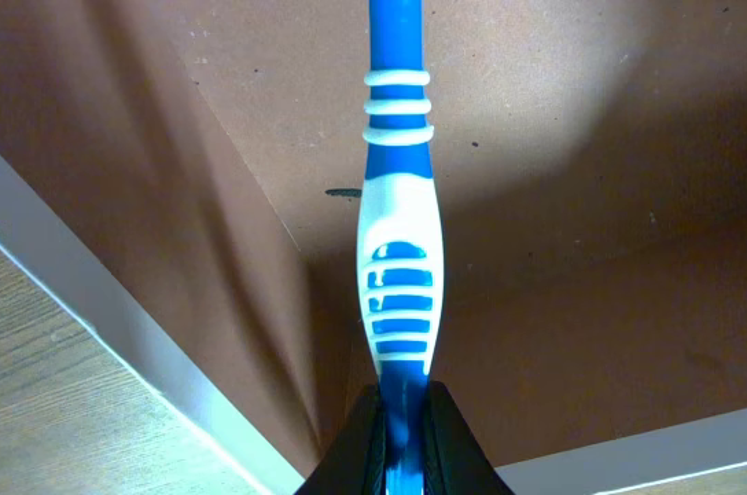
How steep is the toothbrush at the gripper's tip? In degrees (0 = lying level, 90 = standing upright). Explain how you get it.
Ends: upper 396,0; lower 404,494
Axis, lower to upper (right, down, forward): x=-0.03, y=-0.98, z=-0.19
Up: x=-0.05, y=0.54, z=-0.84
Result: 22 deg

